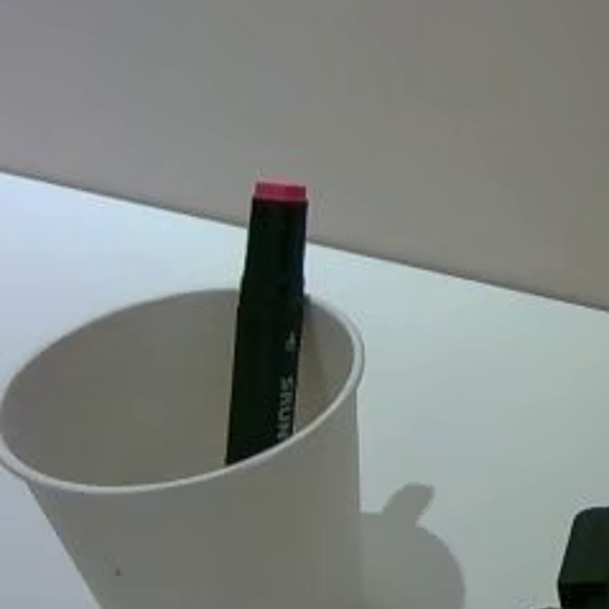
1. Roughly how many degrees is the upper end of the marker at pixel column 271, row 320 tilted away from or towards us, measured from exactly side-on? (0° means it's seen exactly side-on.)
Towards us by 6 deg
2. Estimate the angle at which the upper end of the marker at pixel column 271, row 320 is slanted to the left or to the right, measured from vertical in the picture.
To the right by 5 deg
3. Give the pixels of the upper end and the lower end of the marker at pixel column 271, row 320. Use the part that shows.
column 283, row 183 and column 258, row 462
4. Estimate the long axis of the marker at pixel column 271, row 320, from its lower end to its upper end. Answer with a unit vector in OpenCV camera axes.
(0.07, -0.99, -0.09)
